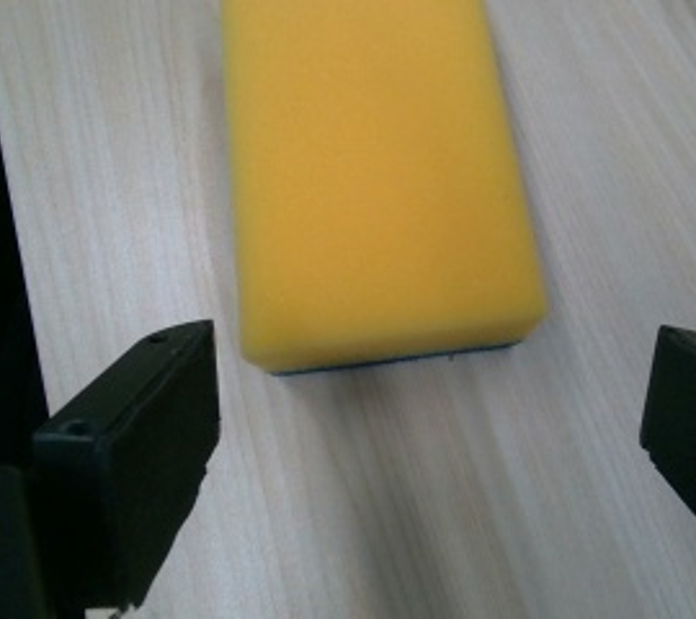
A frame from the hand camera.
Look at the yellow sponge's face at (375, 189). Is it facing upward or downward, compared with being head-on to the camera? upward
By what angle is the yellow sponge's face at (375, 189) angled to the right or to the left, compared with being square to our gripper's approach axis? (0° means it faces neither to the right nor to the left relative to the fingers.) to the left by 2°
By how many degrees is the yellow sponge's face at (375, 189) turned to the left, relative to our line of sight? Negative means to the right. 1
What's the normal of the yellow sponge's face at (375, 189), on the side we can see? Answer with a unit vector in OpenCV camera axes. x=-0.06, y=-0.24, z=-0.97
